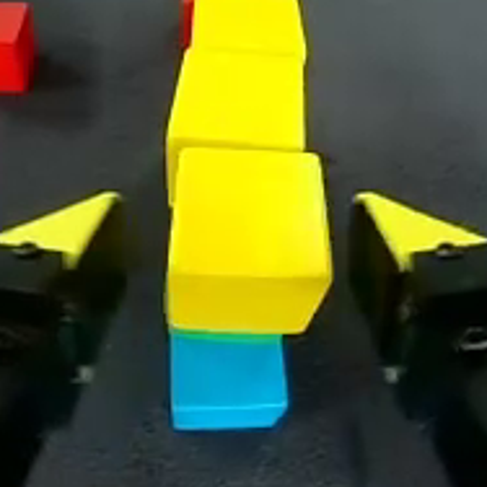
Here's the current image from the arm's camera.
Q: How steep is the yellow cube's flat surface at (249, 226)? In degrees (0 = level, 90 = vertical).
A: 3°
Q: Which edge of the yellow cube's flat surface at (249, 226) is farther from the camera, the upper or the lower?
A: upper
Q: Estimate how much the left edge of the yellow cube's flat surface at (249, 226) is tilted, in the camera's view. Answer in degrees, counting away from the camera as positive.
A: -4
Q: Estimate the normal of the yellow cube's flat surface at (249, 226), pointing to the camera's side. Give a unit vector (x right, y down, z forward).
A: x=0.05, y=-0.52, z=-0.85
